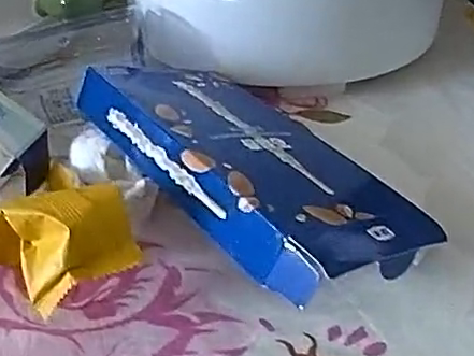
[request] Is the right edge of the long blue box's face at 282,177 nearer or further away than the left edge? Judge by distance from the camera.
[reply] Further away
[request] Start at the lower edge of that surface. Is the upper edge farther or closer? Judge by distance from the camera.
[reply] Farther
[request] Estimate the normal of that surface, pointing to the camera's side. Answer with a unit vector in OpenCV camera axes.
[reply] x=0.28, y=-0.85, z=-0.45
